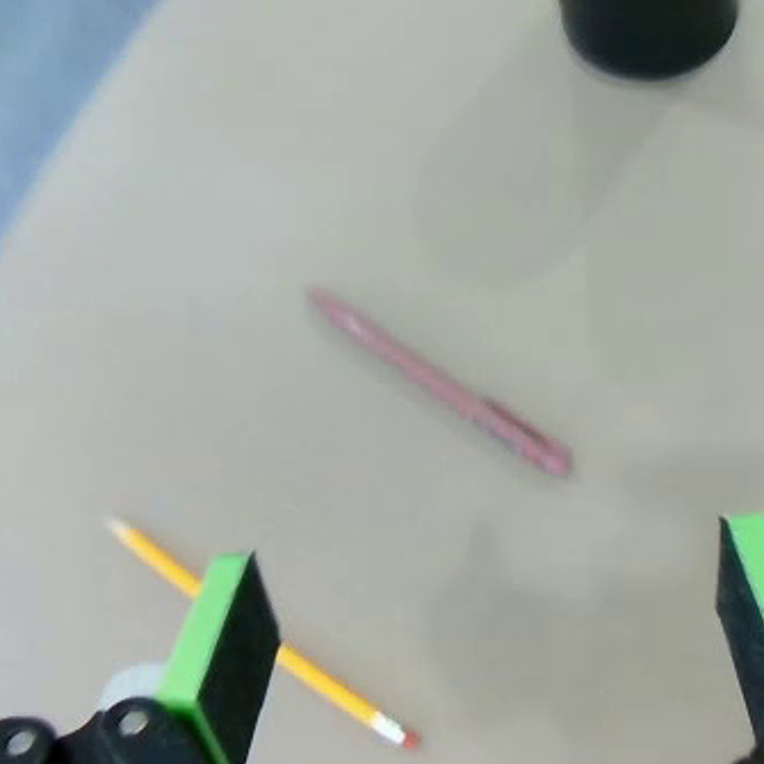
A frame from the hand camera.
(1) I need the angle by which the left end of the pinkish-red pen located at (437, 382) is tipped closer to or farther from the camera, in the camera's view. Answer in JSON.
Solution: {"direction": "farther", "degrees": 23}
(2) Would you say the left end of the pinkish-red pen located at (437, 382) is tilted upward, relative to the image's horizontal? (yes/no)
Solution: yes
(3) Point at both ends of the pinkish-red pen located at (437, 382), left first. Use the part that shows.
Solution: (307, 293) and (569, 470)
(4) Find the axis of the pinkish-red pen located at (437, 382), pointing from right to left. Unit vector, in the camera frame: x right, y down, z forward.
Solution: x=-0.74, y=-0.52, z=0.43
